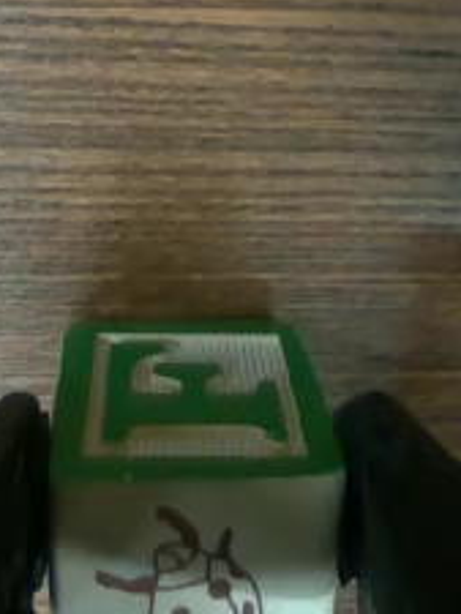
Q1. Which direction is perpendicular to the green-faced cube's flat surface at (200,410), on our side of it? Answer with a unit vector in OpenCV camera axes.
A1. [0.04, -0.89, -0.46]

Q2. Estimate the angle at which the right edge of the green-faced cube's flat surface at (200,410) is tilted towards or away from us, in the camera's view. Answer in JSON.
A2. {"direction": "away", "degrees": 3}

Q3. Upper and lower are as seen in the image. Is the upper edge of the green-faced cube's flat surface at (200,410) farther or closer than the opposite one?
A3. farther

